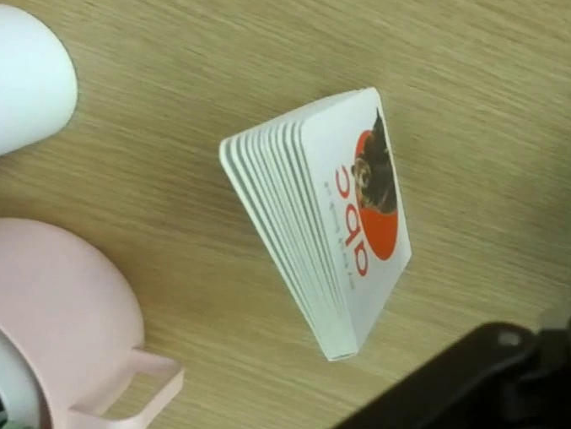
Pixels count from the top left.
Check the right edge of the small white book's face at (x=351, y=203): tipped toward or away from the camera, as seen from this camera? Away from the camera
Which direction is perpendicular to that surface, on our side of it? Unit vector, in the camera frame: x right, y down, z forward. [0.89, -0.11, -0.44]
